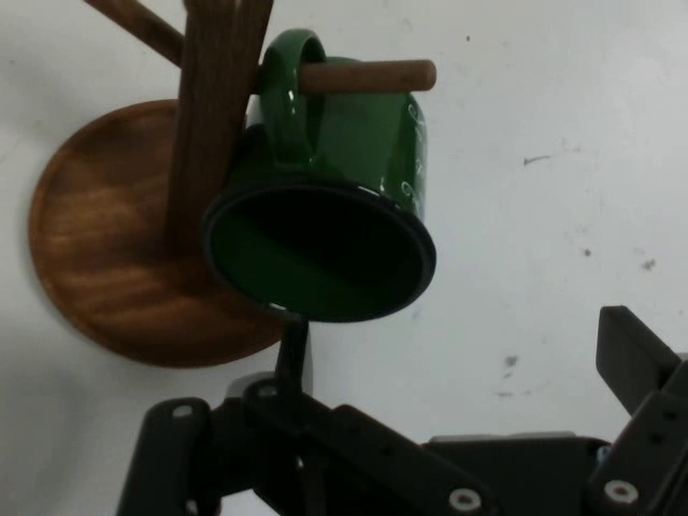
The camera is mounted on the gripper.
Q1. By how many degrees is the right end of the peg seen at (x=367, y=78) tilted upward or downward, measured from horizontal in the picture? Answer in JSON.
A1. {"direction": "up", "degrees": 1}

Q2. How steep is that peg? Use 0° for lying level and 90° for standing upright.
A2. 36°.

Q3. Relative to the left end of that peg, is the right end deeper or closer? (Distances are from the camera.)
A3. Closer.

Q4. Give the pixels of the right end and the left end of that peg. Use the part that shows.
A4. (x=436, y=76) and (x=299, y=79)

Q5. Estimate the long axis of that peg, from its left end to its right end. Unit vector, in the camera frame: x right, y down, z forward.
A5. x=0.93, y=0.08, z=-0.37

